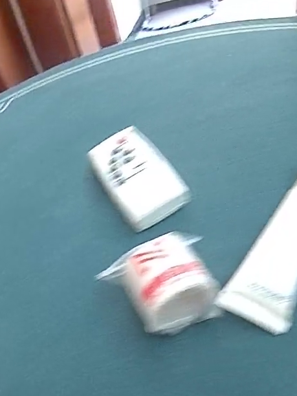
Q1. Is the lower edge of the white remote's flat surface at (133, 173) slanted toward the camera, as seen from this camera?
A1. Yes.

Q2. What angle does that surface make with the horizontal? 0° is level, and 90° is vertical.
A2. 2 degrees.

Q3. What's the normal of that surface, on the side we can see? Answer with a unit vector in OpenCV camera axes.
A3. x=-0.33, y=-0.63, z=-0.71

